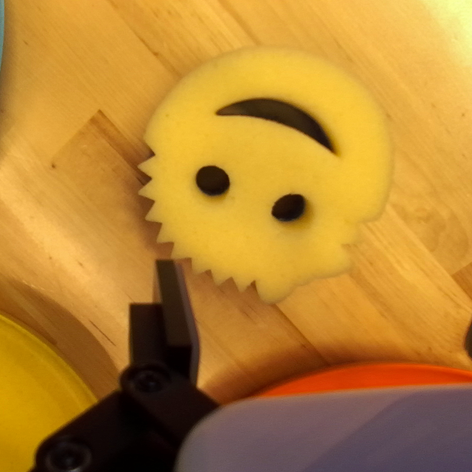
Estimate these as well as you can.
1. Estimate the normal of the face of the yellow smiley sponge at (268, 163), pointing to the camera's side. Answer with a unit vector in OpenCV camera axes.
x=0.04, y=0.22, z=-0.98
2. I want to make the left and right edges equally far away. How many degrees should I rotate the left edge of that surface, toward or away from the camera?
turn it 5 degrees away from the camera
